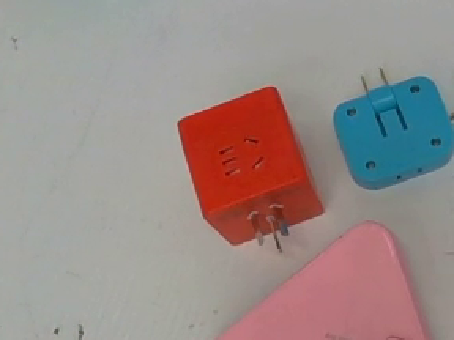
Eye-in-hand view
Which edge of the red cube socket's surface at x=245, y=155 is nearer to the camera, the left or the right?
Right.
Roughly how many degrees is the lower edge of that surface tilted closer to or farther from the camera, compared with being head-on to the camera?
24 deg closer.
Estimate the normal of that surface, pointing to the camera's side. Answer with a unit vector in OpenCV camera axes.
[-0.25, -0.38, -0.89]
